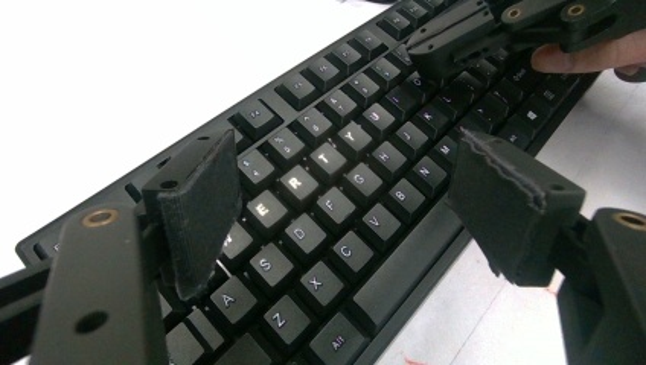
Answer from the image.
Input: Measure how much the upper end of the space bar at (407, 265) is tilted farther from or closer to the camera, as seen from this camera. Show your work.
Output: Ends: upper (454, 209); lower (359, 322)
Axis, lower to upper (right, down, forward): [0.69, -0.60, 0.40]
Result: farther from the camera by 25°
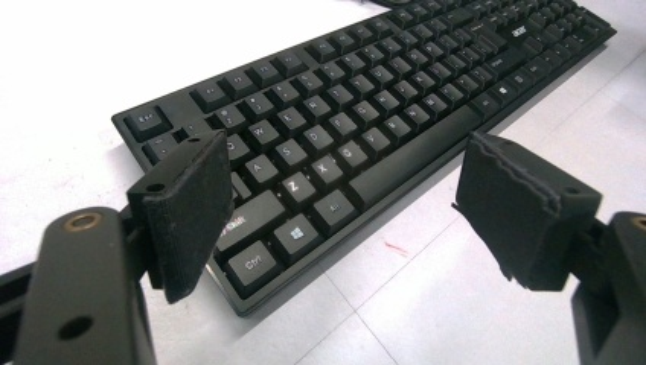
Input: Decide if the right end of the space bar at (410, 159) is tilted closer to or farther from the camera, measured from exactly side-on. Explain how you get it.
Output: Ends: right (475, 113); left (351, 201)
Axis, left to right (right, down, forward): [0.76, -0.48, 0.44]
Result: farther from the camera
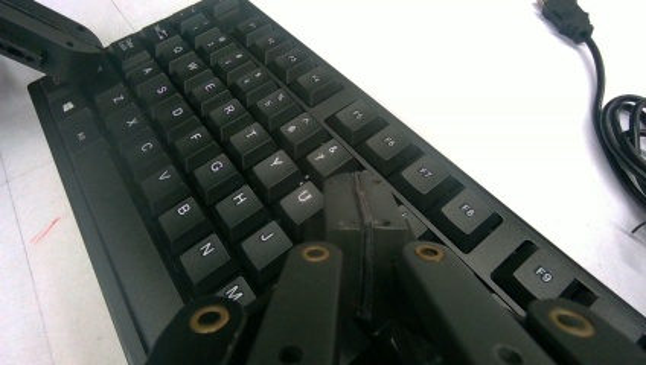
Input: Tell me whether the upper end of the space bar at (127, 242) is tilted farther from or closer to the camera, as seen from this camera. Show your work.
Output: Ends: upper (84, 144); lower (169, 337)
Axis, lower to upper (right, down, forward): [-0.60, -0.66, 0.45]
Result: farther from the camera
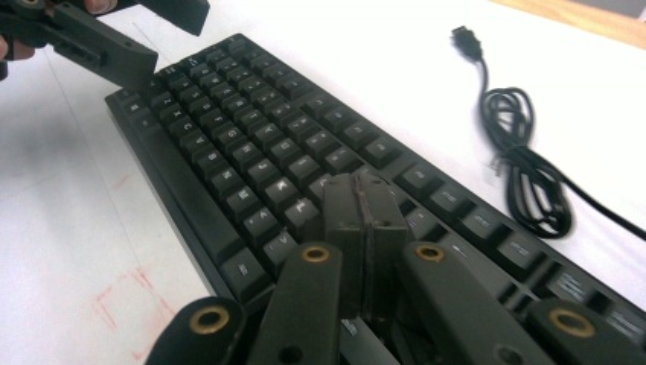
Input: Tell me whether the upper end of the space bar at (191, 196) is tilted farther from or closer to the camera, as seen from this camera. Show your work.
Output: Ends: upper (150, 132); lower (230, 257)
Axis, lower to upper (right, down, forward): [-0.60, -0.58, 0.55]
Result: farther from the camera
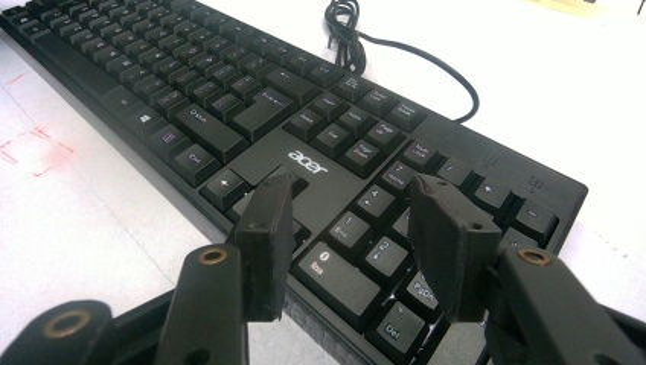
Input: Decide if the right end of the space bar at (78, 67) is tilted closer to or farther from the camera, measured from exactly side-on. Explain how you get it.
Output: Ends: right (110, 93); left (39, 36)
Axis, left to right (right, down, forward): [0.76, 0.50, -0.42]
Result: closer to the camera
